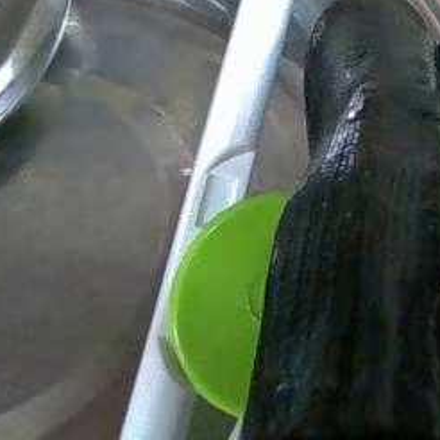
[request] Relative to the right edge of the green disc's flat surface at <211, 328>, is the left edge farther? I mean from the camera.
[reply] Yep
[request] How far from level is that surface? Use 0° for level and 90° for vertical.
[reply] 40 deg
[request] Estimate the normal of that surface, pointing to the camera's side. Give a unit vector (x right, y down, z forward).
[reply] (-0.57, -0.14, -0.81)
